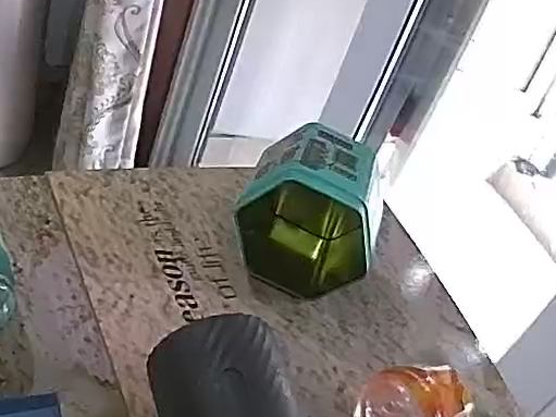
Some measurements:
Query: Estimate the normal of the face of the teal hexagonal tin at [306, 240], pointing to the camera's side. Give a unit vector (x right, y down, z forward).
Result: [-0.25, 0.52, -0.82]
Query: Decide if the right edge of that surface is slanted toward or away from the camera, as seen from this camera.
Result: toward the camera
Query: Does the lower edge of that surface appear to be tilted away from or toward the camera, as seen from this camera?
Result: away from the camera
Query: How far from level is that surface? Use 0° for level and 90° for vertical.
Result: 90 deg
